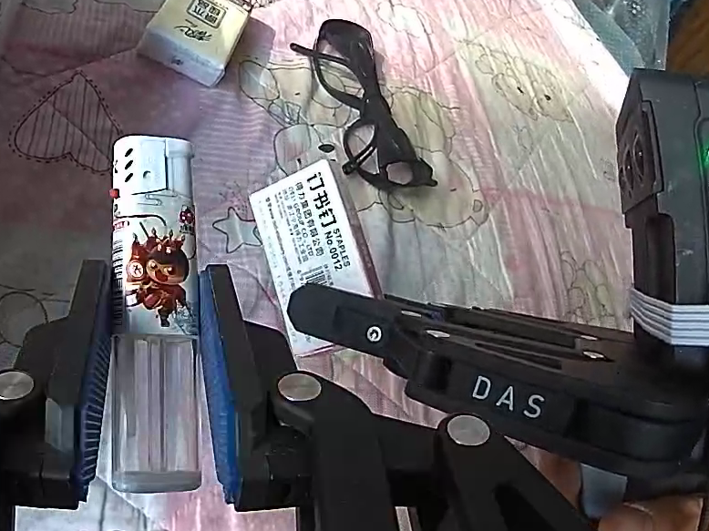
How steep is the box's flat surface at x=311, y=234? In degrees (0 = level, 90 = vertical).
59°.
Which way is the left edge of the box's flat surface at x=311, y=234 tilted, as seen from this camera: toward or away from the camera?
Away.
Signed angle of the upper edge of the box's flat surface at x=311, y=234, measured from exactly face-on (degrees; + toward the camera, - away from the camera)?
-3
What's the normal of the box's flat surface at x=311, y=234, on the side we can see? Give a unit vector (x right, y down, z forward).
(-0.34, 0.00, -0.94)
